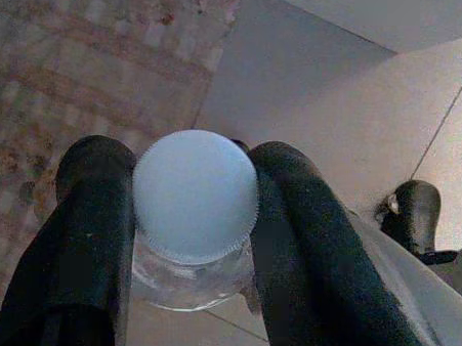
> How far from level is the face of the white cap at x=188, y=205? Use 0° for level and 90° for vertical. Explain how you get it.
Normal (right, down, forward): [0.12, 0.00, -0.99]
Up: [0.07, 0.15, -0.99]
Result: 9°
